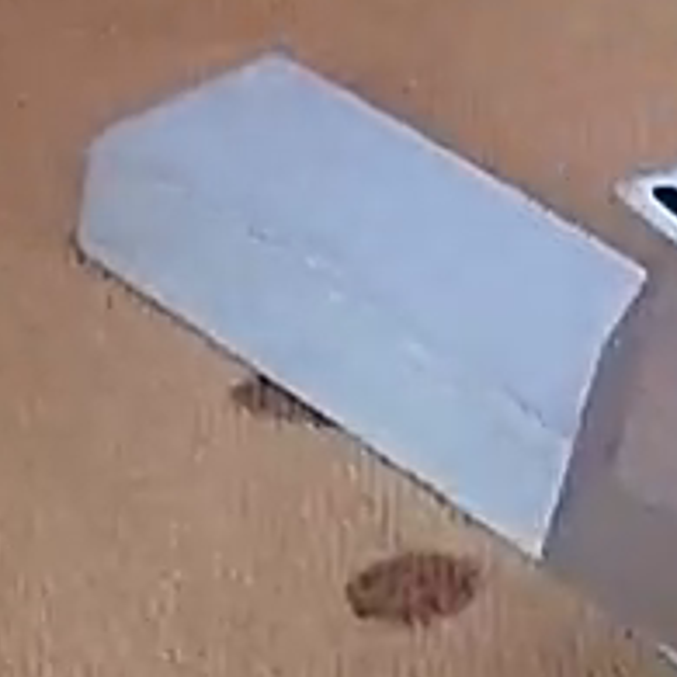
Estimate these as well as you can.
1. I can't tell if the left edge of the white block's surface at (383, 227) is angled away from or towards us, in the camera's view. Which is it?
towards us
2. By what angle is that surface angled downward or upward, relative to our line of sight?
53 degrees upward
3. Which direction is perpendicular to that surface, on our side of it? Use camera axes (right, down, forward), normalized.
(0.13, -0.75, -0.64)
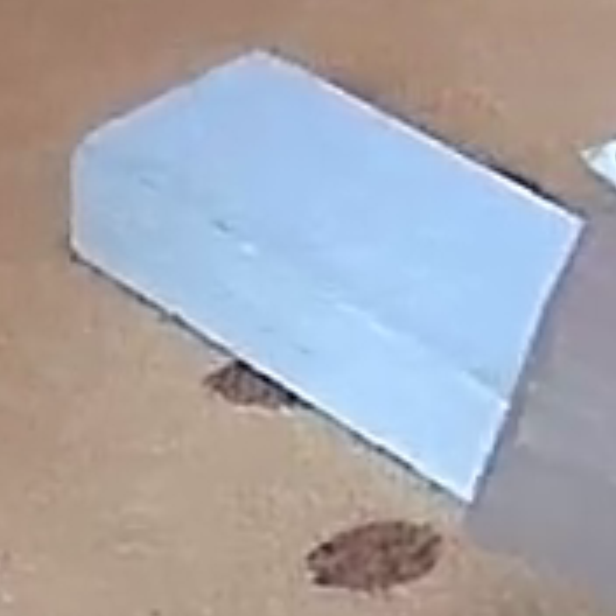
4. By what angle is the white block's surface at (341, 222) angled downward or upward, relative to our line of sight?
52 degrees upward
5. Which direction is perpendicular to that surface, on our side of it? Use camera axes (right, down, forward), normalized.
(0.03, -0.77, -0.64)
